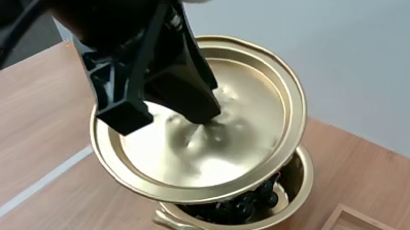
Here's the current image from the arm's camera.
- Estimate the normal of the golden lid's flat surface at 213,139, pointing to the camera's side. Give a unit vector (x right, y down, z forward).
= (-0.12, -0.63, -0.77)
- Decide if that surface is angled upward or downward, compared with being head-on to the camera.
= Up
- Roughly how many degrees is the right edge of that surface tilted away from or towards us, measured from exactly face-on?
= Towards by 7°
